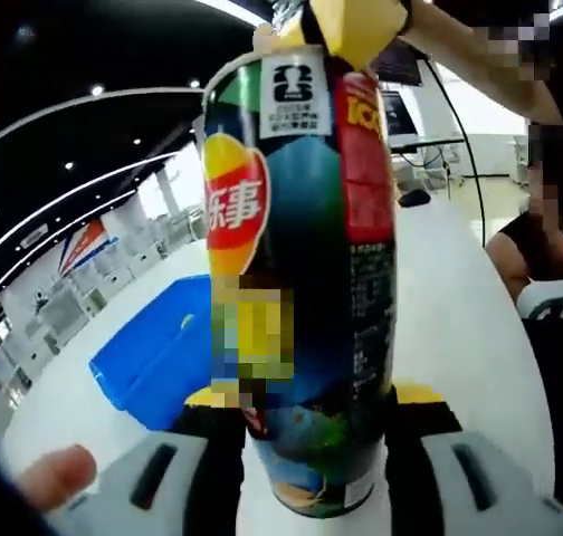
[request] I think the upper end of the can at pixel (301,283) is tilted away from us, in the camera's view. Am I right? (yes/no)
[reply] no
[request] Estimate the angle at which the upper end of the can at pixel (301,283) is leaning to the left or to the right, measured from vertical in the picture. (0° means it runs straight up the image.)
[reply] left by 5°
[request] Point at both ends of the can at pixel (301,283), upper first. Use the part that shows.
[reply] (286,47) and (328,517)
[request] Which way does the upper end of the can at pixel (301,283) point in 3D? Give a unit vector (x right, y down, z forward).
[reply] [-0.10, -0.99, -0.13]
